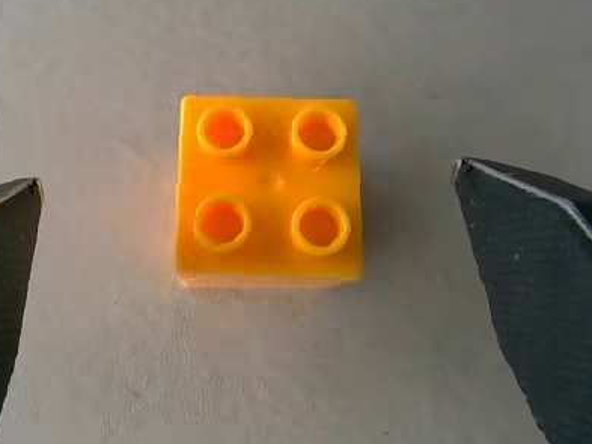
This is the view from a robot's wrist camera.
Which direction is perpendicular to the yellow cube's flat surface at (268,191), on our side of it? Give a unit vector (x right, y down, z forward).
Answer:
[0.14, -0.19, -0.97]
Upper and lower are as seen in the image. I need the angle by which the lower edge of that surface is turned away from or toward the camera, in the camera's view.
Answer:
14° toward
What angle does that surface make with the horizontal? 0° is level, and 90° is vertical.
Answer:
3°
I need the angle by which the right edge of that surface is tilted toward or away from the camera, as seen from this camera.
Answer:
6° away
